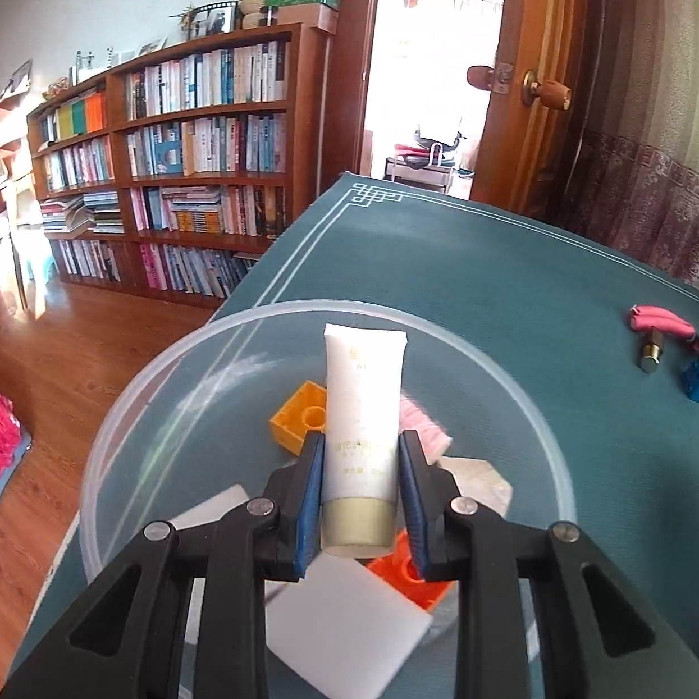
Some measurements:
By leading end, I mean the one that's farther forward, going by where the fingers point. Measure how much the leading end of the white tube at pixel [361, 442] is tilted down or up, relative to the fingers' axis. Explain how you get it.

Ends: upper [366, 326]; lower [355, 558]
Axis, lower to upper (right, down, forward): [0.06, -0.91, 0.42]
Fingers: [0.02, -0.26, 0.97]
Result: 50 degrees up.

